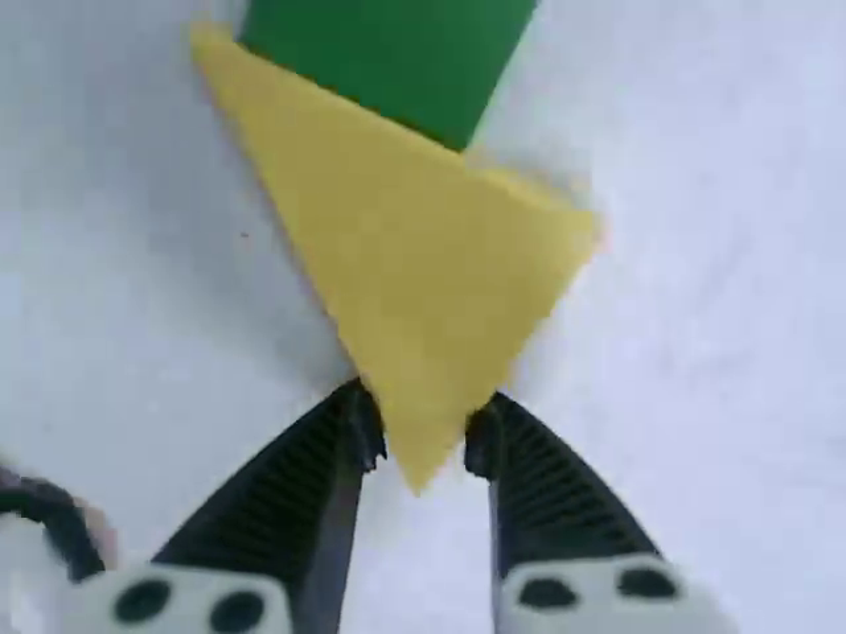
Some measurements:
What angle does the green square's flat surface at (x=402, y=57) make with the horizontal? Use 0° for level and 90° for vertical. 3 degrees
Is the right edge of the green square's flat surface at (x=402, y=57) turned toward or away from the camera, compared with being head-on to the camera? toward
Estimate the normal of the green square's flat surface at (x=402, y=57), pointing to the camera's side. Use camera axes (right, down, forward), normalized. x=-0.13, y=0.51, z=-0.85
